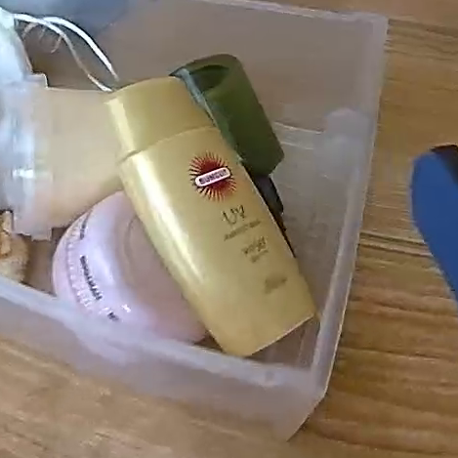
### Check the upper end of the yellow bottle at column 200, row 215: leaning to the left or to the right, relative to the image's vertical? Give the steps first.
Ends: upper column 128, row 85; lower column 274, row 342
Result: Left.

